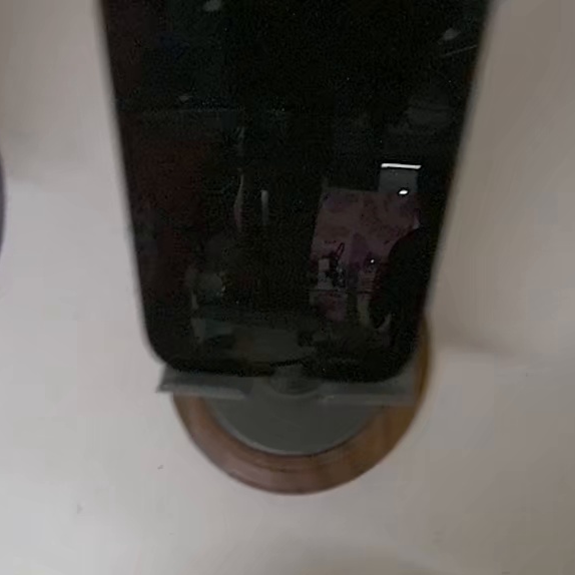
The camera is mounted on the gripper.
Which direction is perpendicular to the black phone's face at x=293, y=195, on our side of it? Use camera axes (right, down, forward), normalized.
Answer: (-0.05, 0.51, -0.86)
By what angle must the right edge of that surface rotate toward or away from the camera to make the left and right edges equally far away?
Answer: turn it away from the camera by 3°
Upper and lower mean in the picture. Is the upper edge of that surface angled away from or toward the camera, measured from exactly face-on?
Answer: toward
